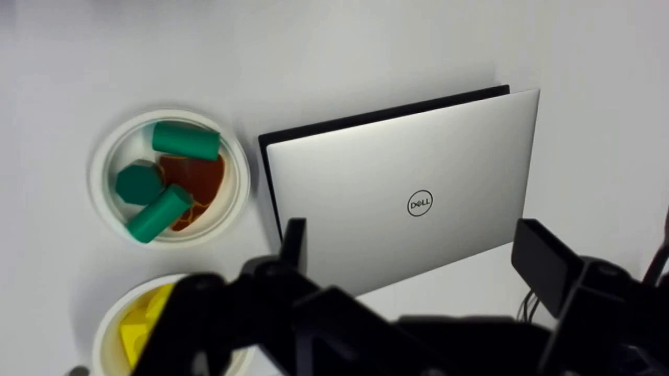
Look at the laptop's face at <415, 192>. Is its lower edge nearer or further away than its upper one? further away
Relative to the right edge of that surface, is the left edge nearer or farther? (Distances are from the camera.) nearer
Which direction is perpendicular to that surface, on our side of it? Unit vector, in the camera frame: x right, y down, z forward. (0.35, 0.32, -0.88)
